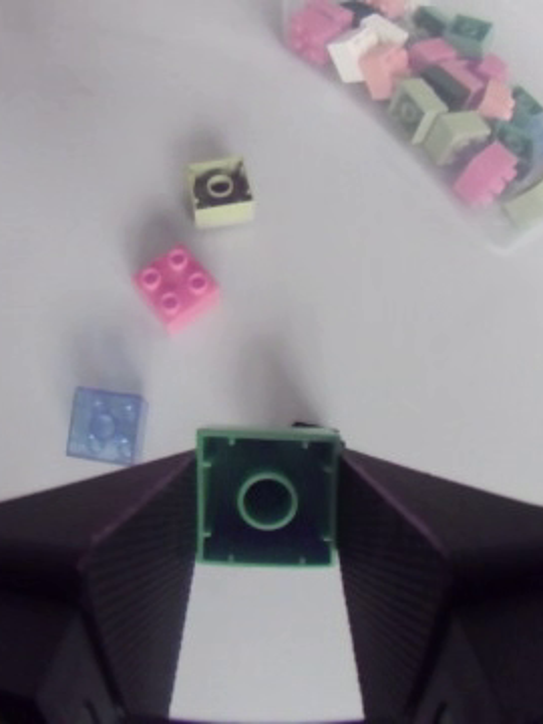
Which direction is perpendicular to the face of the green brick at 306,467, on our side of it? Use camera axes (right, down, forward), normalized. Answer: x=-0.05, y=-0.02, z=-1.00
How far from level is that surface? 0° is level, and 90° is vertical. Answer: 15 deg
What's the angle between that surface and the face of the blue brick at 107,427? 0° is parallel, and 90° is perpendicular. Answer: 17 deg
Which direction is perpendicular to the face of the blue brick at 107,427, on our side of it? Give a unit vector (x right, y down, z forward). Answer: x=0.11, y=-0.27, z=-0.96
